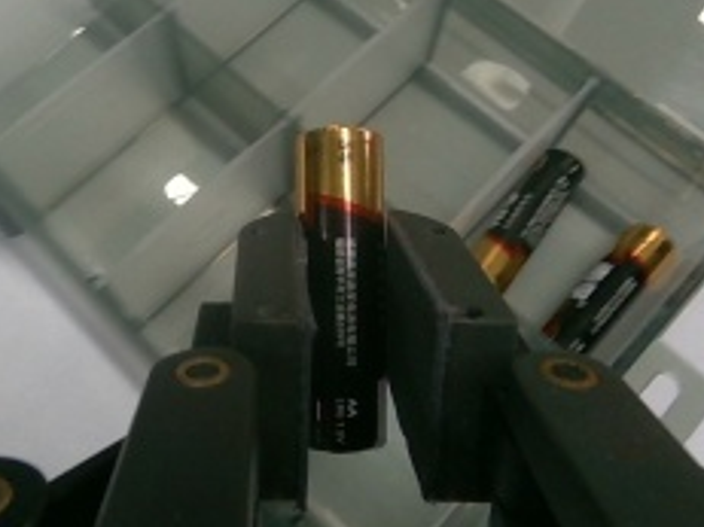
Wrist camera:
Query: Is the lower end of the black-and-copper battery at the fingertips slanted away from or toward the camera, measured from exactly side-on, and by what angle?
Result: toward by 7 deg
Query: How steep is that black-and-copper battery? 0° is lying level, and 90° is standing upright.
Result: 9 deg
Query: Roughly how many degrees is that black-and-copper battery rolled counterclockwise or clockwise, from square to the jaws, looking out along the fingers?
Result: counterclockwise by 2 deg
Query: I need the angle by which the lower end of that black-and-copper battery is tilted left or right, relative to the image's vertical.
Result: right by 2 deg
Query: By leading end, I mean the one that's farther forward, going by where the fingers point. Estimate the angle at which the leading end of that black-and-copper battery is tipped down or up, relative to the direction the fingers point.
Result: up by 62 deg
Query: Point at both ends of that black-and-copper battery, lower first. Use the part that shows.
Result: <354, 449> and <341, 125>
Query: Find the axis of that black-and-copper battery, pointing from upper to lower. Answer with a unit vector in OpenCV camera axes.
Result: [0.04, 0.99, -0.14]
